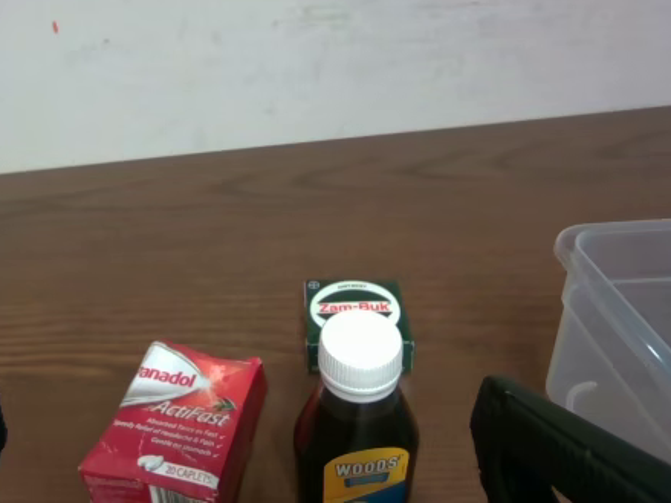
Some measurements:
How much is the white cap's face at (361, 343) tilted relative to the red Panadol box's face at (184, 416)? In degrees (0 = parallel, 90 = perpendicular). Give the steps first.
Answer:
Normal (right, down, forward): [0.03, -0.78, -0.62]
Other normal: [0.03, -0.81, -0.59]
Result: 3°
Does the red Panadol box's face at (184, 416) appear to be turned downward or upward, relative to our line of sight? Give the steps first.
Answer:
Normal (right, down, forward): [0.03, -0.81, -0.59]
Result: up
